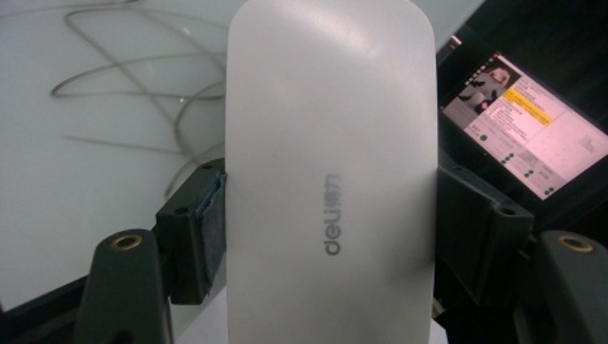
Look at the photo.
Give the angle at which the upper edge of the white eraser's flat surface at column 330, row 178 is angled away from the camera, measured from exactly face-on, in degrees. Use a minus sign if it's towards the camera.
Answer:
1
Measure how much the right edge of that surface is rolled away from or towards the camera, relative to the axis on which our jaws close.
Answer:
0 degrees.
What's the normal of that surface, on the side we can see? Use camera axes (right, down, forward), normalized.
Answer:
x=0.01, y=-0.04, z=-1.00
